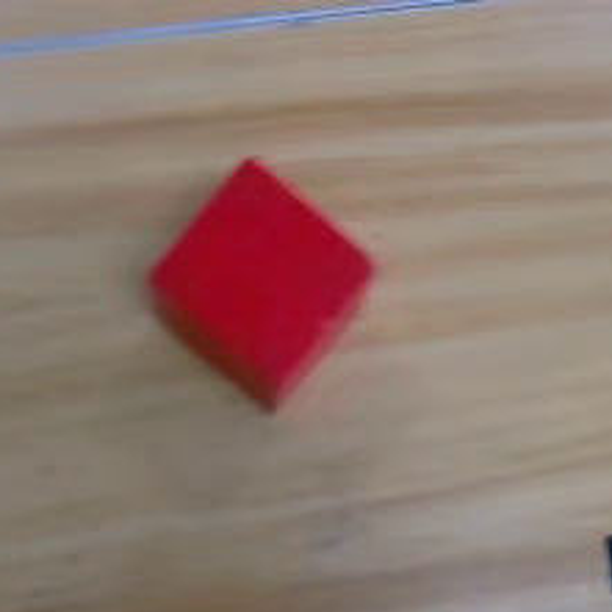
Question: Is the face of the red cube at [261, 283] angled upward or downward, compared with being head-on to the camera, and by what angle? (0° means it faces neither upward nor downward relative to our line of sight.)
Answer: 15° up.

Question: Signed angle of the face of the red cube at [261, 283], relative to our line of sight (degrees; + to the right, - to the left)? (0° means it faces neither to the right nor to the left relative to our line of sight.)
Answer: 1

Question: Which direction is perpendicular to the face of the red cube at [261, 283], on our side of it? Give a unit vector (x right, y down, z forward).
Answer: x=0.05, y=-0.25, z=-0.97

